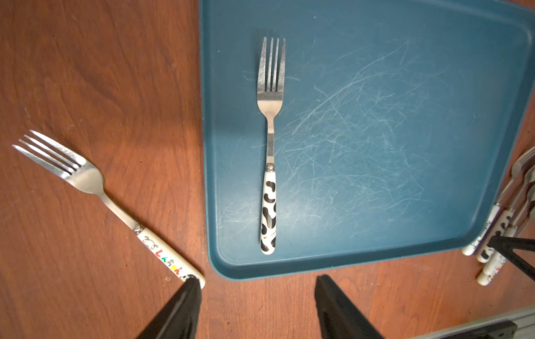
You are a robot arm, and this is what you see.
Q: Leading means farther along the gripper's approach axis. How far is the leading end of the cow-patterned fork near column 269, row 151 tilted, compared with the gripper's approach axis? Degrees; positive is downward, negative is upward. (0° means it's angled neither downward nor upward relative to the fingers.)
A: -74
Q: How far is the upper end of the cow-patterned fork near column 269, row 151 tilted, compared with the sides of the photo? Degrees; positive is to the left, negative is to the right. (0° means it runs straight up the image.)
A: -1
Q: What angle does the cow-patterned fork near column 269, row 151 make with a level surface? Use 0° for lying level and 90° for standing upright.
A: 5 deg.
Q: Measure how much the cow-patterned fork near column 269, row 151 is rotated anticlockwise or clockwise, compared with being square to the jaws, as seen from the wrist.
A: Clockwise by 1 deg.
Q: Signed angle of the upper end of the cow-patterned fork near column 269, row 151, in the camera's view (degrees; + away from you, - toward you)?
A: -7
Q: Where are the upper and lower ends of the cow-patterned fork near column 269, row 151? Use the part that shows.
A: column 271, row 37 and column 267, row 254
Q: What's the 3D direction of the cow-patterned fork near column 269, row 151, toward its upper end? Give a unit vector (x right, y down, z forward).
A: x=0.02, y=-0.98, z=-0.18
